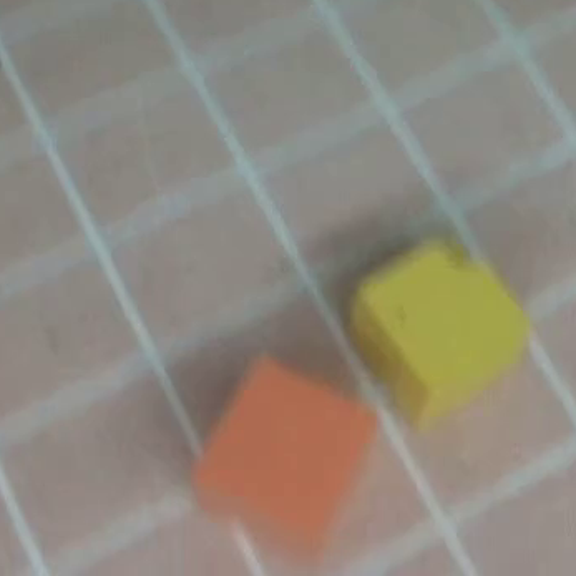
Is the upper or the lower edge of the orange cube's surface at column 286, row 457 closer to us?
The lower edge.
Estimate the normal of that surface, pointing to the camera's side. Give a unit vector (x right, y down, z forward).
x=0.10, y=-0.31, z=-0.95
